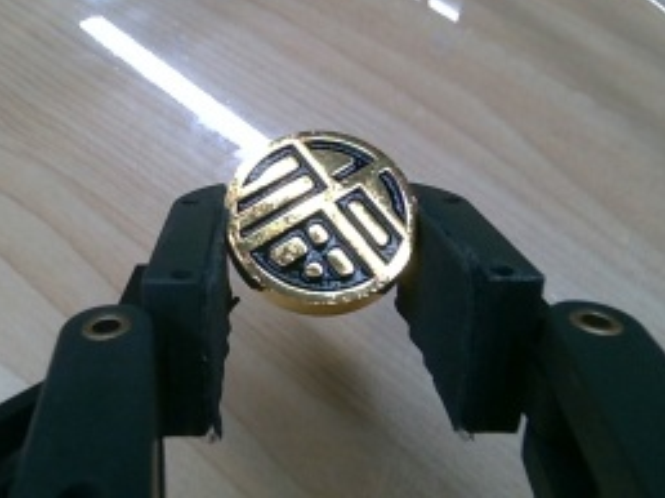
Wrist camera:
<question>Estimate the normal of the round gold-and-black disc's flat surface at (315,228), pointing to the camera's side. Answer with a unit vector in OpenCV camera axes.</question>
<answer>x=0.00, y=-0.38, z=-0.92</answer>
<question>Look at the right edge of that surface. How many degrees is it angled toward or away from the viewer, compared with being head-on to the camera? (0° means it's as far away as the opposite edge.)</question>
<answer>Toward the viewer by 2 degrees</answer>
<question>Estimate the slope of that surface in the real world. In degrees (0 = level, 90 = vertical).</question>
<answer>4 degrees</answer>
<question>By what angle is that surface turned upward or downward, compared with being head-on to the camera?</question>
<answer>Upward by 24 degrees</answer>
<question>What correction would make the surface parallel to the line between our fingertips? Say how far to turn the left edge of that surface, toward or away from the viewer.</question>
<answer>Turn it toward the viewer by 7 degrees</answer>
